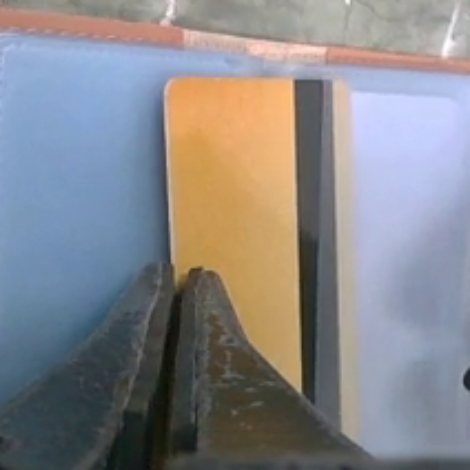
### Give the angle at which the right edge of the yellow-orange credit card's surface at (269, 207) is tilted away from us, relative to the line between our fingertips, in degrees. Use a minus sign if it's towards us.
43

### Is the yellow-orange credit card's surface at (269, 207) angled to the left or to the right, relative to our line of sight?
Right.

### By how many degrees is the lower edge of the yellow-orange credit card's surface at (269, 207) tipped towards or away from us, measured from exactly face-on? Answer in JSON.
{"direction": "away", "degrees": 4}

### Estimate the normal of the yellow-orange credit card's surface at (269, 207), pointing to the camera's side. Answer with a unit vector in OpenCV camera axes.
[0.68, 0.07, -0.73]

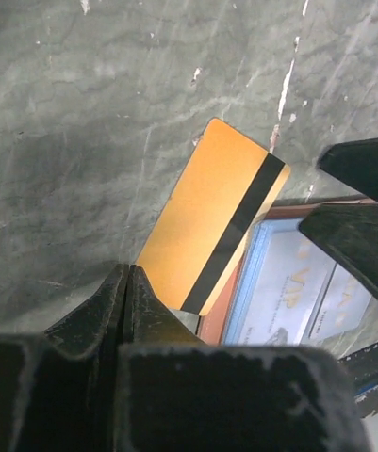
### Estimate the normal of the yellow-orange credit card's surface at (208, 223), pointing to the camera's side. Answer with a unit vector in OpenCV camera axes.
[0.51, 0.39, -0.77]

